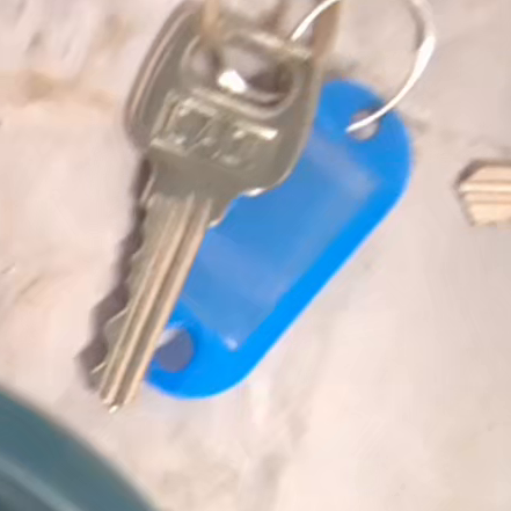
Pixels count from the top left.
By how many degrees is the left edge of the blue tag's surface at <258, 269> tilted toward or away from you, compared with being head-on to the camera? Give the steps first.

Normal (right, down, forward): (0.47, -0.07, -0.88)
Result: Toward by 28°

